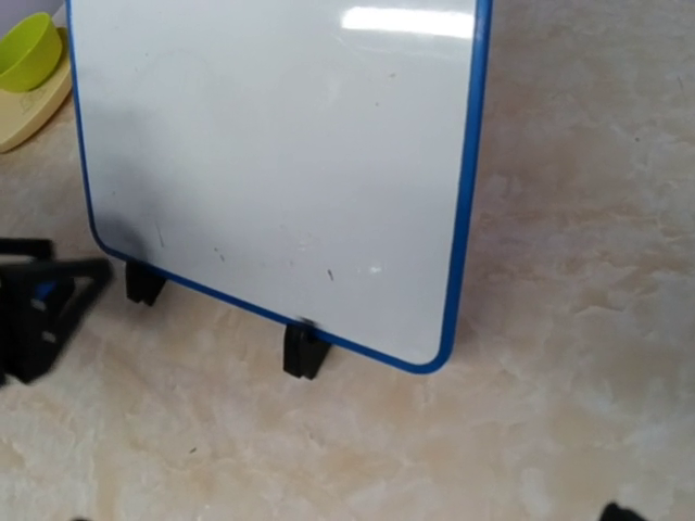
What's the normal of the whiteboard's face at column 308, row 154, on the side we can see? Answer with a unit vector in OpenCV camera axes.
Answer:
x=-0.53, y=0.34, z=-0.77
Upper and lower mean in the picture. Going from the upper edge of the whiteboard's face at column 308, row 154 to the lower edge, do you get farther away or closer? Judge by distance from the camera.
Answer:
Farther away
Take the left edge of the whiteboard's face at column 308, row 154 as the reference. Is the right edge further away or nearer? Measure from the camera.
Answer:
Nearer
